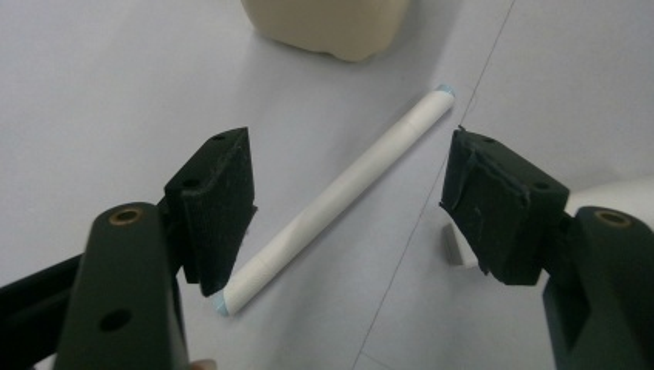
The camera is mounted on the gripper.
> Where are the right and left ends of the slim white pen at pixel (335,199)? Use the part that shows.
(450,89) and (218,310)
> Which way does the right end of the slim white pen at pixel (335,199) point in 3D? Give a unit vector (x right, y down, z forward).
(0.72, -0.68, 0.11)
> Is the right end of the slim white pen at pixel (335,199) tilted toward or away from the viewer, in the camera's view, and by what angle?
Away from the viewer by 7 degrees.
